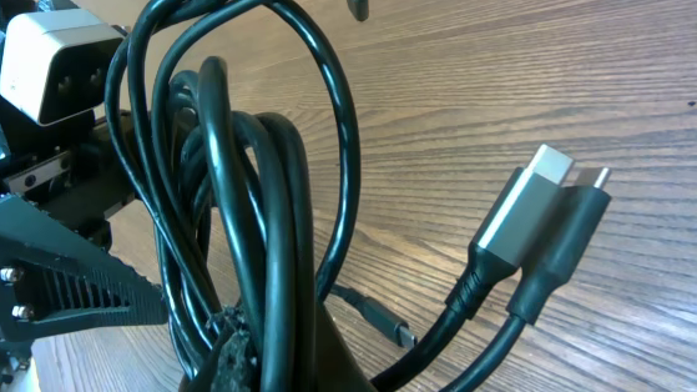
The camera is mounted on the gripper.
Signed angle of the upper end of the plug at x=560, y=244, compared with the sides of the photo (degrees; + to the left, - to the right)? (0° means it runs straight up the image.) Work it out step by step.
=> Ends: upper x=603, y=166; lower x=518, y=318
Result: -29
